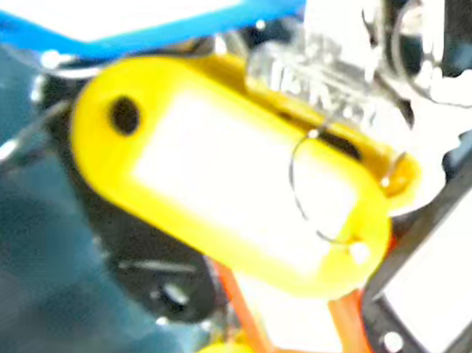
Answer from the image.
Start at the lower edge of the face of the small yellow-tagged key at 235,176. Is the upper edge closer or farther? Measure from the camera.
Closer
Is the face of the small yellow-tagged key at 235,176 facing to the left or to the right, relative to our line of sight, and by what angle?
34° left
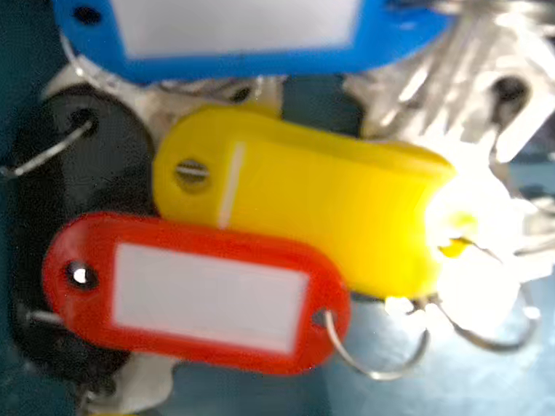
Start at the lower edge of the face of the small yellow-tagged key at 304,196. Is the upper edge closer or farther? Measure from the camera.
Closer
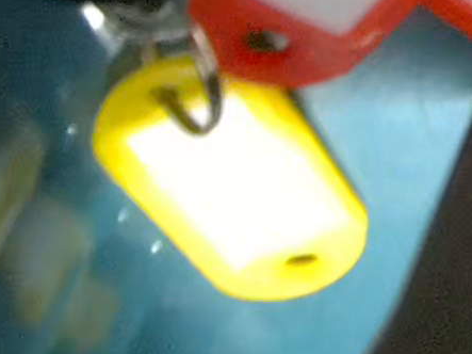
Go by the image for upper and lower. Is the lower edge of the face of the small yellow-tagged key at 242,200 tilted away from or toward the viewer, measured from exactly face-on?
Away
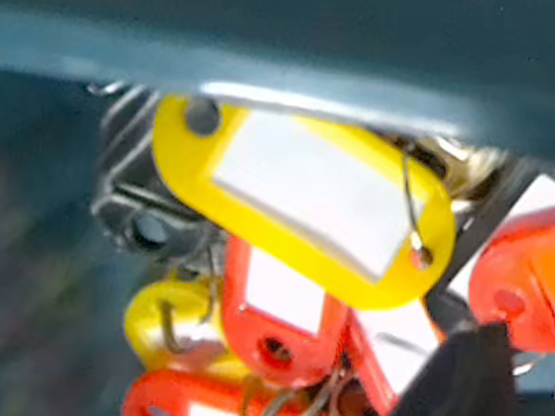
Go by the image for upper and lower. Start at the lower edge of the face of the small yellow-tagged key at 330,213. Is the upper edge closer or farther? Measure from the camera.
Closer
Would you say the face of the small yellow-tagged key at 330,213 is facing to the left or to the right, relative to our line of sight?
Left
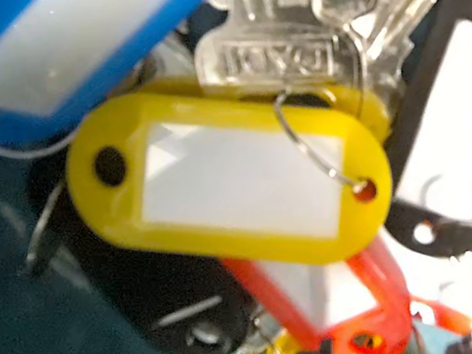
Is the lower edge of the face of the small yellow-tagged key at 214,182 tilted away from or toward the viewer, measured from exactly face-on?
Away
